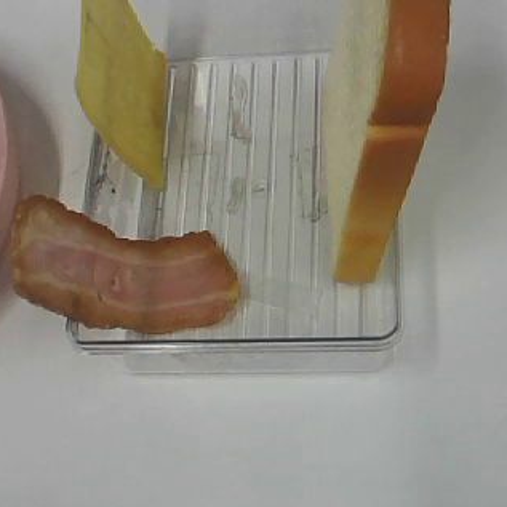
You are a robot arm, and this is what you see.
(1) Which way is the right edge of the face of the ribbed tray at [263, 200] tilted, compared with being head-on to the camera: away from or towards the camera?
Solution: towards
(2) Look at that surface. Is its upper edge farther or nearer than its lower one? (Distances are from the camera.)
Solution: farther
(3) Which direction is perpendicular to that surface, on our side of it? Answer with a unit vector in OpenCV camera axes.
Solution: [-0.15, -0.49, -0.86]
